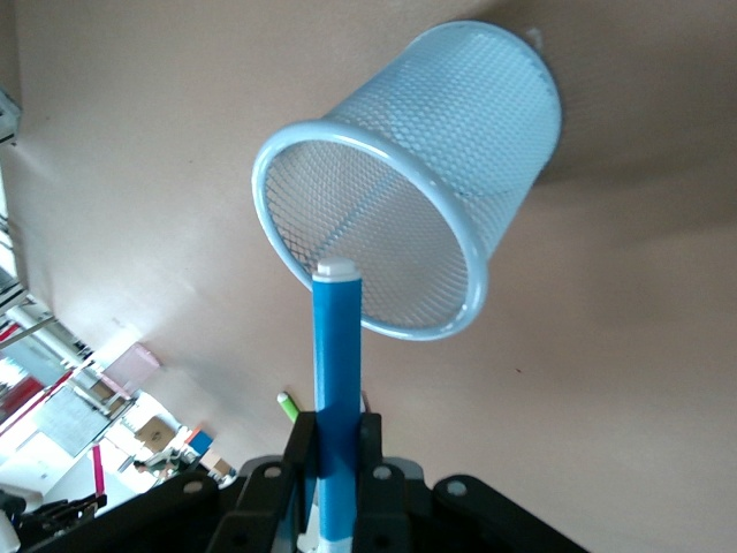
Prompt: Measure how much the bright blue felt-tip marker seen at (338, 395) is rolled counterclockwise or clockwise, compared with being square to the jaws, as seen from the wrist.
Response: clockwise by 2°

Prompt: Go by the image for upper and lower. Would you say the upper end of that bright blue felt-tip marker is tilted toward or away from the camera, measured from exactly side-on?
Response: toward

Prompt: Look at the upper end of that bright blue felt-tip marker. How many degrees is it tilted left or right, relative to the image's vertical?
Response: 0°

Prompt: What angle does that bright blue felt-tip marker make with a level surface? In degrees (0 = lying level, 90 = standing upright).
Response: 32°

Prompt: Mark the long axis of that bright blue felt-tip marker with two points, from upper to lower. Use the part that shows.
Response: (339, 258) and (338, 552)

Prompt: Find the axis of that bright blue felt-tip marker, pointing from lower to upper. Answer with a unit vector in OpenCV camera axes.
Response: (0.02, -0.98, -0.21)

